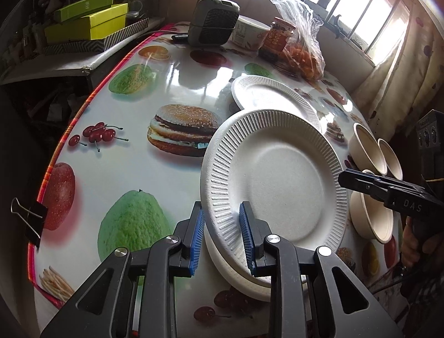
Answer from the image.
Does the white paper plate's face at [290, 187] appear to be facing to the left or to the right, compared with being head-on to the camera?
right
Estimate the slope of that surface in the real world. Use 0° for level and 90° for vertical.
8°
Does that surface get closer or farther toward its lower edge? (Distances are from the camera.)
closer
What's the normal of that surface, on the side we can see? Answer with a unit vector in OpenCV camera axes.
[0.30, -0.34, -0.89]
